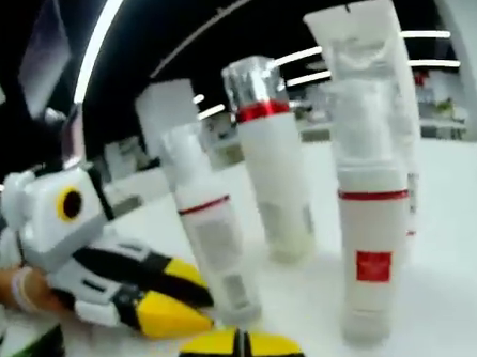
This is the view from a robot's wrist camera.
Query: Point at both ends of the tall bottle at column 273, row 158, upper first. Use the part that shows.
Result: column 246, row 58 and column 294, row 262
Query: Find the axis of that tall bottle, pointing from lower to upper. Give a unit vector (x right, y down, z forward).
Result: [-0.25, -0.96, -0.13]
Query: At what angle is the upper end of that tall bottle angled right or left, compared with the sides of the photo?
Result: 13° left
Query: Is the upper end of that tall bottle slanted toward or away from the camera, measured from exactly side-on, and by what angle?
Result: 6° toward
